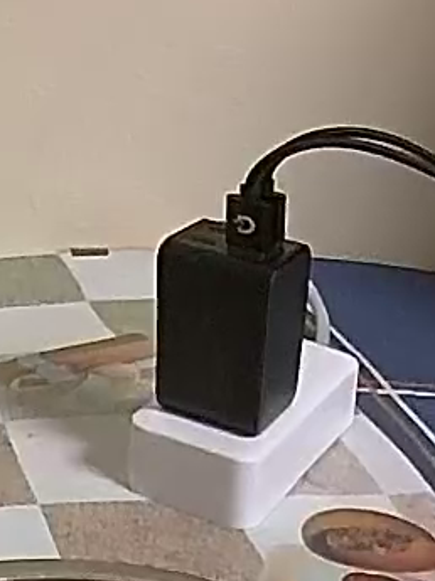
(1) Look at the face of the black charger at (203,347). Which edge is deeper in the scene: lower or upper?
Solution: the lower edge
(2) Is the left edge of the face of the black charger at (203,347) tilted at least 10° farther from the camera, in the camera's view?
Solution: yes
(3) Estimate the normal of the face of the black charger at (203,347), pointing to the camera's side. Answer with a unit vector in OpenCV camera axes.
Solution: [-0.35, 0.32, -0.88]
